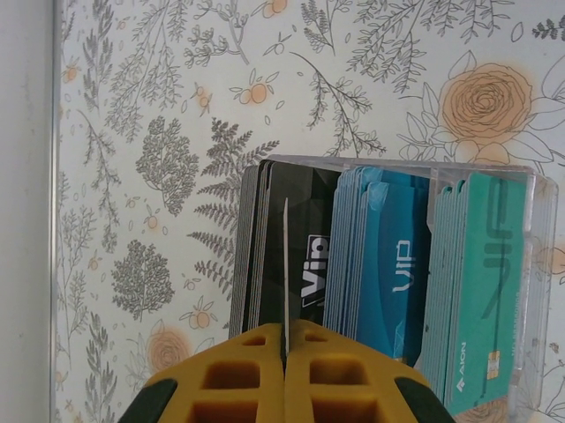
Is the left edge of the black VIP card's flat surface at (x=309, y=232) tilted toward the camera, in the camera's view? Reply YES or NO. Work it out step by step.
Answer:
Normal (right, down, forward): x=0.38, y=0.05, z=-0.92
Result: YES
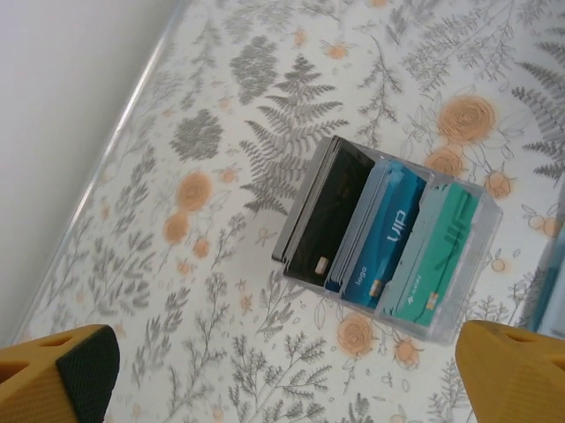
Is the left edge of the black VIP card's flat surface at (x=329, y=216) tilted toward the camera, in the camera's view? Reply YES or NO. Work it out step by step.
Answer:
Normal (right, down, forward): x=0.56, y=0.21, z=-0.80
Result: YES
